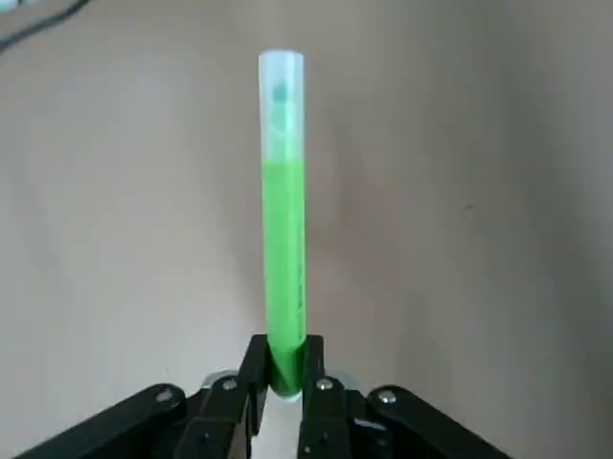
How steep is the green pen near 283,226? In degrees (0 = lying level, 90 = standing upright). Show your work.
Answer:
Ends: lower 286,398; upper 281,50
Axis, upper to lower (right, down, forward): (0.00, 0.99, 0.15)
Up: (0.00, -0.04, -1.00)
Result: 11°.
